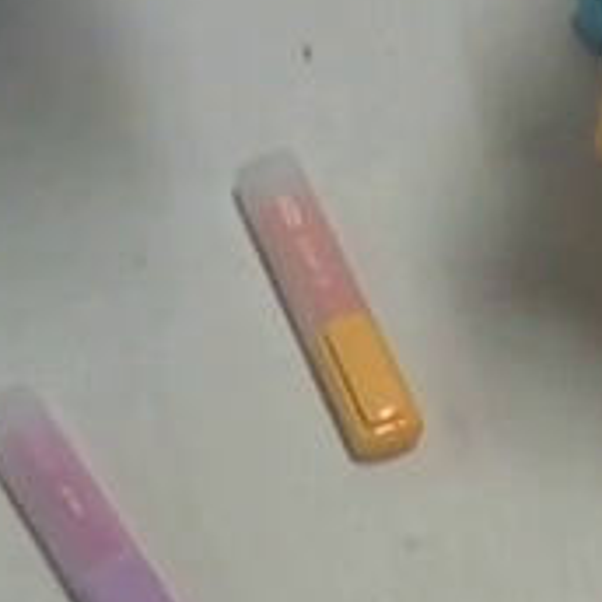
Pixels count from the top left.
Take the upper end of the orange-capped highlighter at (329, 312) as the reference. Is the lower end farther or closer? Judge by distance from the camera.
Closer.
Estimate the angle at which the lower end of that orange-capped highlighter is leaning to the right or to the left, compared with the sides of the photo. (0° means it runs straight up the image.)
Right by 25 deg.
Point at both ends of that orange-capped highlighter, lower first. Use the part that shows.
(397, 455) and (256, 159)
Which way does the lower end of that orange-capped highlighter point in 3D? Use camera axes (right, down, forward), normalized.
(0.35, 0.72, -0.60)
